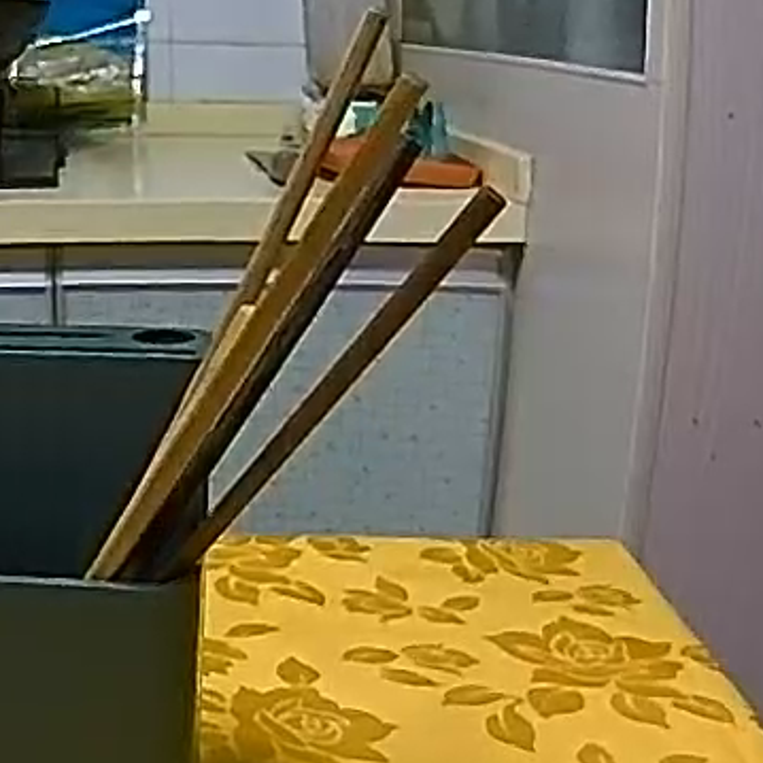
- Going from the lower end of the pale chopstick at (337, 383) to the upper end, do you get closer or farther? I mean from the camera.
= closer
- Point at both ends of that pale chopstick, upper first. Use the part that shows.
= (497, 192) and (173, 573)
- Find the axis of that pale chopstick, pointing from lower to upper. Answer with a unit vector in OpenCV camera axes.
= (0.61, -0.69, -0.39)
